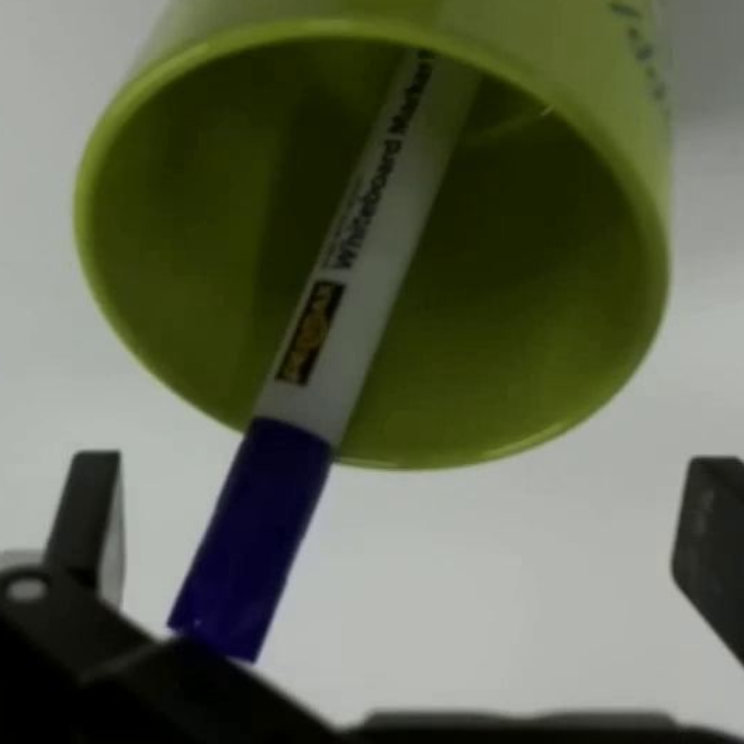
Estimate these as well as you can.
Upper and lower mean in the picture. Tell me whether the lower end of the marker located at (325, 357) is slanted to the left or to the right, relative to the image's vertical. to the left
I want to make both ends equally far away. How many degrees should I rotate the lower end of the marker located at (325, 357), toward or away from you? turn it 21° away from me
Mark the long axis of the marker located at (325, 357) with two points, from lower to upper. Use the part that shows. (206, 647) and (448, 58)
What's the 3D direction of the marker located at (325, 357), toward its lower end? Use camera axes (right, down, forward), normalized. x=-0.34, y=0.88, z=-0.33
